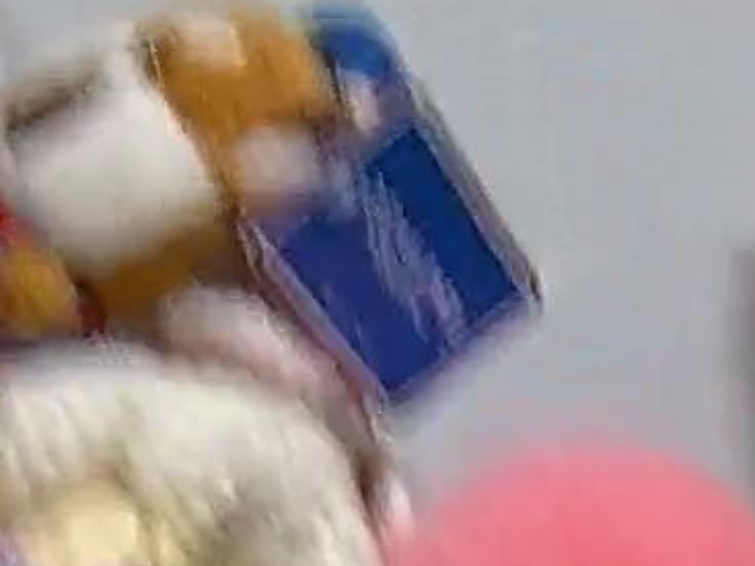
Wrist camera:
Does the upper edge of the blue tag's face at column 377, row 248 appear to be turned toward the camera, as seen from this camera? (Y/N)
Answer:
Y
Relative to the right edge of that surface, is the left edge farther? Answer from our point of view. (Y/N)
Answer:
N
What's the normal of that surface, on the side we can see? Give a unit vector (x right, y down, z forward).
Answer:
(0.58, 0.39, -0.72)
